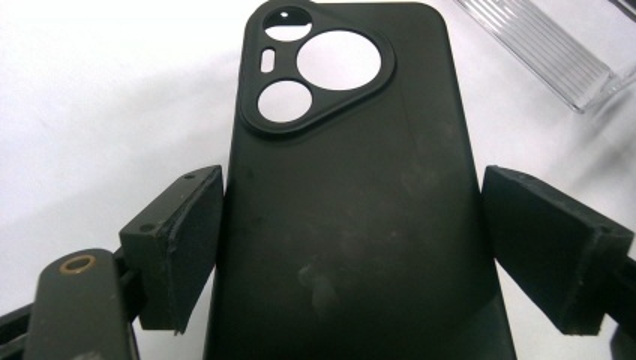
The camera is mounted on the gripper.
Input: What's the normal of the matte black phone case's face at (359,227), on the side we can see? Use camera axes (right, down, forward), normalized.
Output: [-0.03, -0.38, -0.93]
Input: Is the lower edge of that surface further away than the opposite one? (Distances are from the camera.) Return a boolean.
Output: false
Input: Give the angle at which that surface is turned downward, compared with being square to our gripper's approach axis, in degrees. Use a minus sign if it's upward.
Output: -40
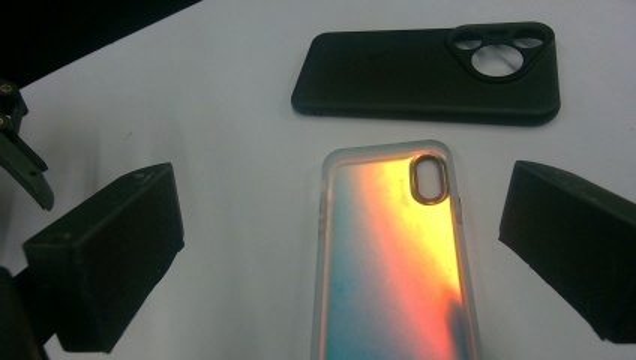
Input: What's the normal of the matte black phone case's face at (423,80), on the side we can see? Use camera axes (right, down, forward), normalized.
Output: [-0.27, -0.47, -0.84]
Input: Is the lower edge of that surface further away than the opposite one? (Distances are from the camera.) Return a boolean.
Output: false
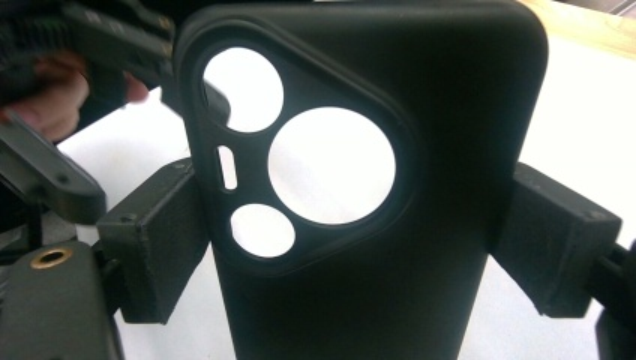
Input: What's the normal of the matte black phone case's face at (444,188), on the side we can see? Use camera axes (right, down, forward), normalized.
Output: [-0.04, 0.40, -0.92]
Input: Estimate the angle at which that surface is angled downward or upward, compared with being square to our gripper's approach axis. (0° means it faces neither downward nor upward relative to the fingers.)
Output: 5° downward
